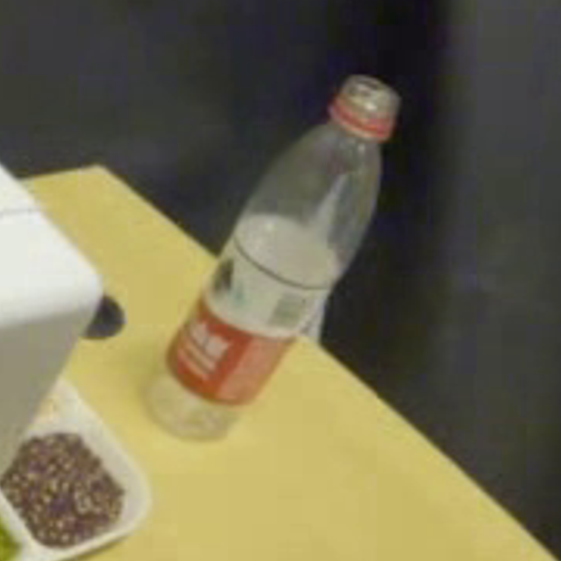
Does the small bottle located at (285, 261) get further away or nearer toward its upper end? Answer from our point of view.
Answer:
nearer
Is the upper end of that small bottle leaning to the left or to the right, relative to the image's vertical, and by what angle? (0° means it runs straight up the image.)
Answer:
to the right by 30°
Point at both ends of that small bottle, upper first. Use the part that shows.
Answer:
(376, 80) and (172, 432)
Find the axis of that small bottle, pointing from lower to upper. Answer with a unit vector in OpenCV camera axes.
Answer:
[0.45, -0.82, -0.35]
